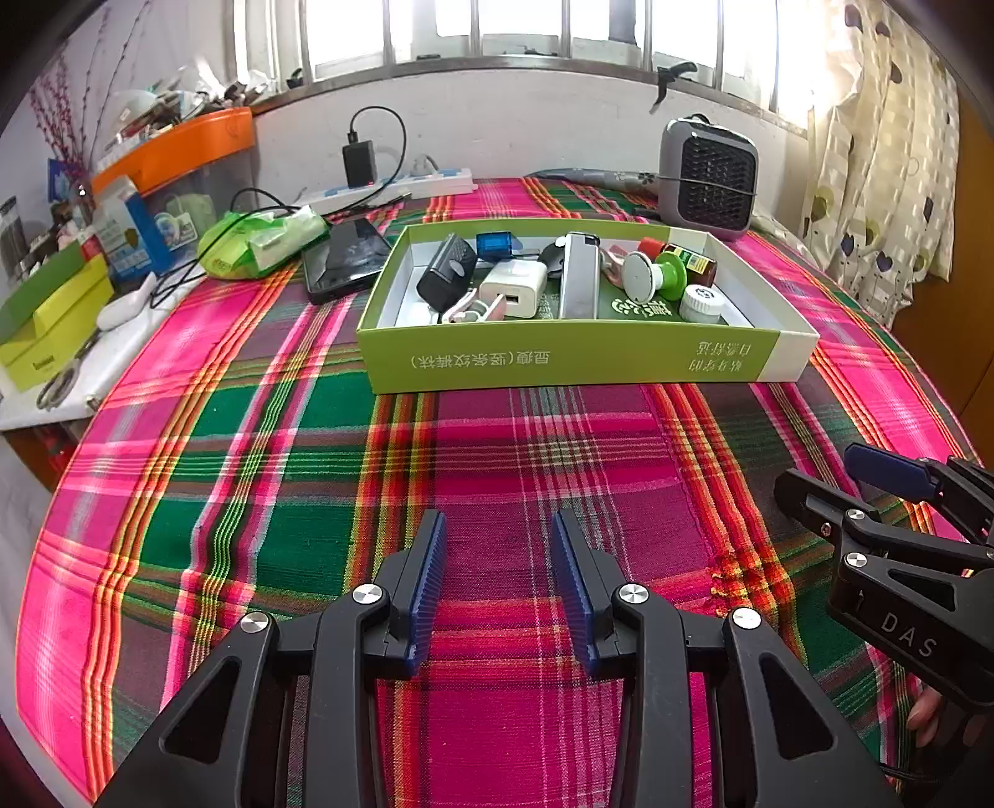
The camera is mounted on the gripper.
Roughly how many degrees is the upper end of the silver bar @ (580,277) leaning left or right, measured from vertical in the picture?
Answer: Right by 4 degrees
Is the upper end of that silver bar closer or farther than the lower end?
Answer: Farther
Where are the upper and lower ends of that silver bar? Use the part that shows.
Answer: (583,233) and (576,320)
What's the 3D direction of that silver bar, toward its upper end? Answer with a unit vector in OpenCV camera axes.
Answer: (0.18, -0.89, 0.42)
